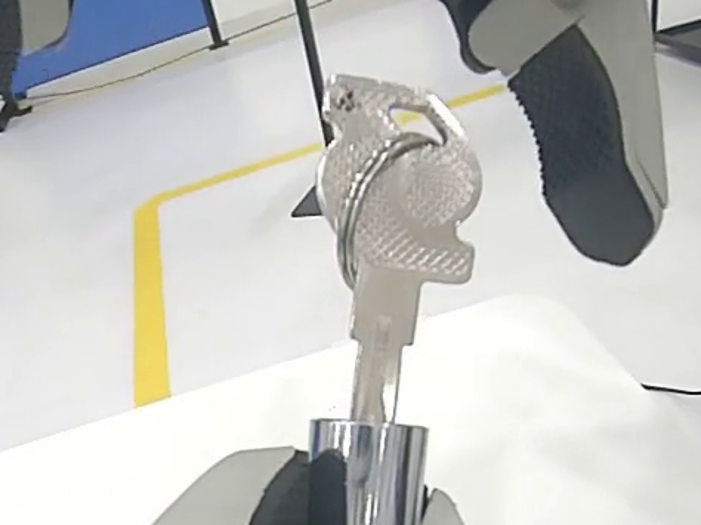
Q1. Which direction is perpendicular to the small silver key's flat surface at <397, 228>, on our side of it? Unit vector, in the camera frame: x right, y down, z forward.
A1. (0.06, -0.11, -0.99)

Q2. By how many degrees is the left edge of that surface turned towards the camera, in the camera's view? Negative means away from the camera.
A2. 7

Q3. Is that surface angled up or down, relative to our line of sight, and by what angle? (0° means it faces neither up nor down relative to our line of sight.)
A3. Up by 9°

